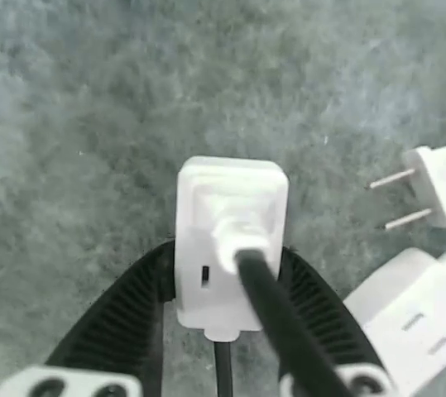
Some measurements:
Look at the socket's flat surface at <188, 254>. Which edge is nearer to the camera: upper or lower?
The upper edge
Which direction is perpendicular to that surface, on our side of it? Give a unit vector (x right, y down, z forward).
[-0.06, 0.35, -0.93]
